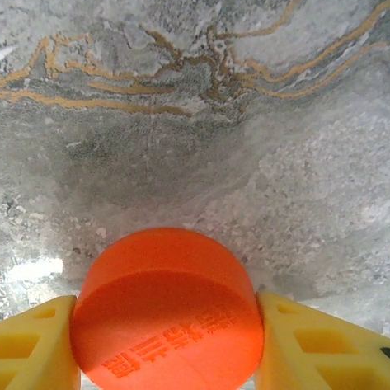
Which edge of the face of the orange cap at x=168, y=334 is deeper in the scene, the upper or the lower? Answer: lower
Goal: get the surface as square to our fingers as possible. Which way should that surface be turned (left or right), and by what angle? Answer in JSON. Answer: {"turn": "right", "degrees": 1}
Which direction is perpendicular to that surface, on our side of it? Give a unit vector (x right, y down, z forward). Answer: x=0.09, y=0.39, z=-0.92
